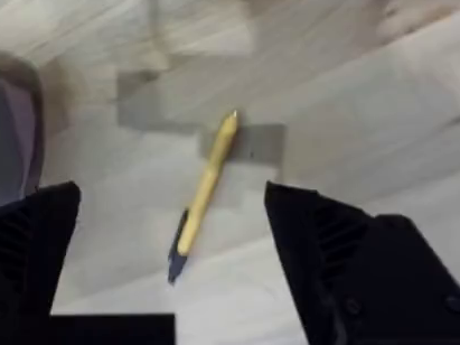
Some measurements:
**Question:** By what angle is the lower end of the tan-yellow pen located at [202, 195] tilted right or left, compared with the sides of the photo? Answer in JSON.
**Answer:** {"direction": "left", "degrees": 22}

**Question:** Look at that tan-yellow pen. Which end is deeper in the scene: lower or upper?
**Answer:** Lower

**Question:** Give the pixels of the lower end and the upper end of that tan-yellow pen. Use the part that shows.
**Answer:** [167, 281] and [236, 111]

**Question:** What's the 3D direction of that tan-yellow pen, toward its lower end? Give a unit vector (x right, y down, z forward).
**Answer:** [-0.36, 0.84, 0.42]

